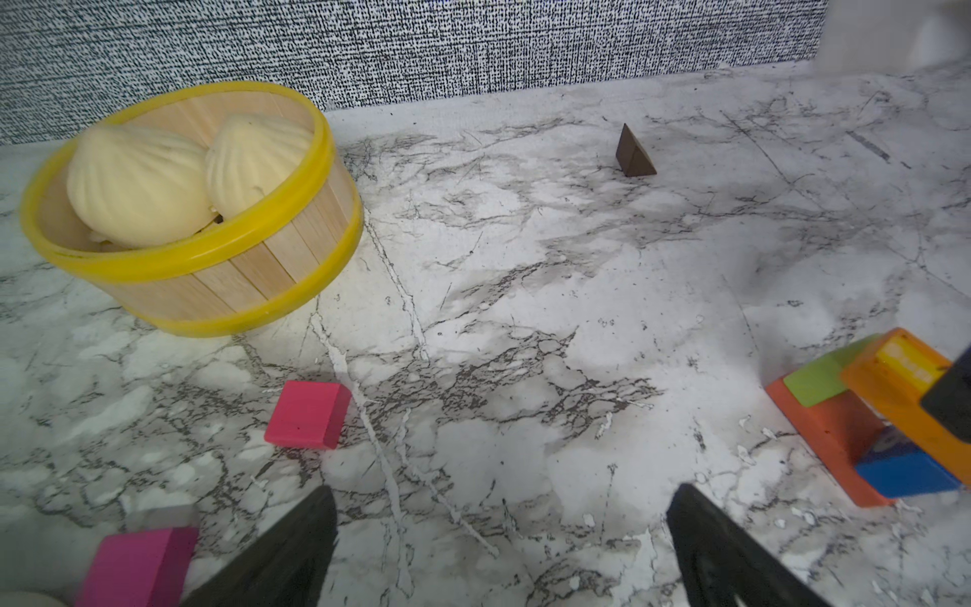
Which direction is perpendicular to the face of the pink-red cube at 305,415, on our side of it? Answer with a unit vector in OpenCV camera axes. (-0.05, -0.53, -0.84)
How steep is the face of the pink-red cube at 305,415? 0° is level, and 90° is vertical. 2 deg
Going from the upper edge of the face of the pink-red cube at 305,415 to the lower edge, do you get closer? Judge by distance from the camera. yes
